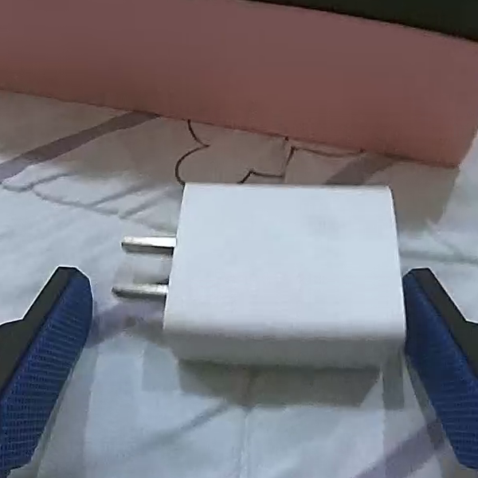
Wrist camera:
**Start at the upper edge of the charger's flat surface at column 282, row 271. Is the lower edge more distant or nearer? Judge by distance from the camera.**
Nearer.

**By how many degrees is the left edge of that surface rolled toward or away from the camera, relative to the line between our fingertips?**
Away from the camera by 1 degree.

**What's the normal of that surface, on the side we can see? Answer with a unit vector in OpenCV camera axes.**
(-0.02, -0.49, -0.87)

